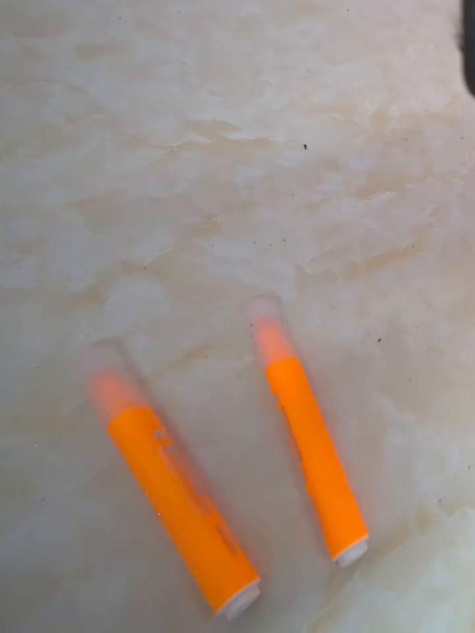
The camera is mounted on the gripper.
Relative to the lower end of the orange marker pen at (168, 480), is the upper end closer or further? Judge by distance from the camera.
further
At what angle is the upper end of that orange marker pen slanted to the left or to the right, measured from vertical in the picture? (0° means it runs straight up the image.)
31 degrees left
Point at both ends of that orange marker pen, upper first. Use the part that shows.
(90, 347) and (244, 609)
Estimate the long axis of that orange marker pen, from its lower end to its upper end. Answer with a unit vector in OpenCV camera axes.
x=-0.44, y=-0.73, z=0.52
